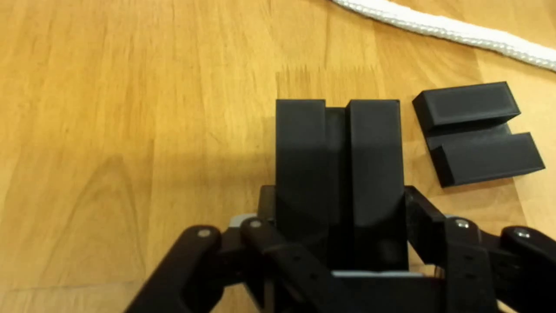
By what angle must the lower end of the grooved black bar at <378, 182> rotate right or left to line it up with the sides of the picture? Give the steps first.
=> Ends: lower <381, 270>; upper <376, 98>
Result: Turn it 2° left
